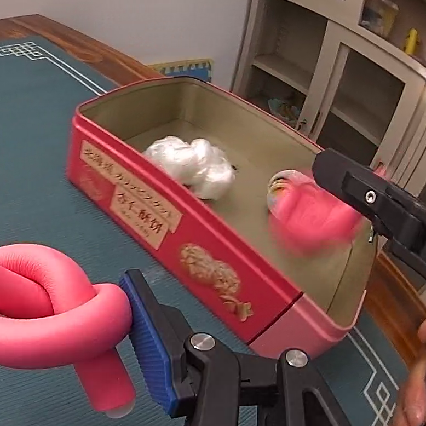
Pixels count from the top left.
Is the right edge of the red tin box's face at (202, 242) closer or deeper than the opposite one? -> Closer.
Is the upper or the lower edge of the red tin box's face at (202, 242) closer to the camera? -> The upper edge.
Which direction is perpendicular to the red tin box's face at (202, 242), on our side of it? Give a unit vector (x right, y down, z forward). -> x=-0.50, y=0.37, z=-0.78
